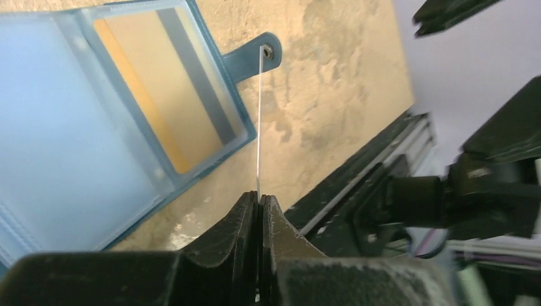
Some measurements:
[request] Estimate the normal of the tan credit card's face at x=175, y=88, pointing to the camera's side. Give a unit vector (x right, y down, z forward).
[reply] [0.73, -0.09, -0.67]
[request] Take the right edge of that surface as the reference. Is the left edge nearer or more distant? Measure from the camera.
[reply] nearer
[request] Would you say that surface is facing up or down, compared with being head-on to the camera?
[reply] up
